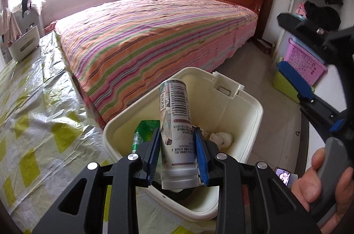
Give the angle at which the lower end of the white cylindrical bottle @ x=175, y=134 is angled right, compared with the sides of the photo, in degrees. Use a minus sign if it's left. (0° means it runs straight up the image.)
4

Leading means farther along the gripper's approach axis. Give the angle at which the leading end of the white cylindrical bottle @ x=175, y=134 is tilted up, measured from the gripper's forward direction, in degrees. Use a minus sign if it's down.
44

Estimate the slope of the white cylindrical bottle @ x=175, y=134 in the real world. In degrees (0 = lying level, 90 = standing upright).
11°.

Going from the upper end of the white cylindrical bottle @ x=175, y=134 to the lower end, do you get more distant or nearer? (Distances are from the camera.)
Nearer.

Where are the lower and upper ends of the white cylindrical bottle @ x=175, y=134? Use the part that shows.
x=180, y=189 and x=172, y=79

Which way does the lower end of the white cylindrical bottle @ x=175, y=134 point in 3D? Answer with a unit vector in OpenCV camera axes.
(0.07, 0.93, -0.37)

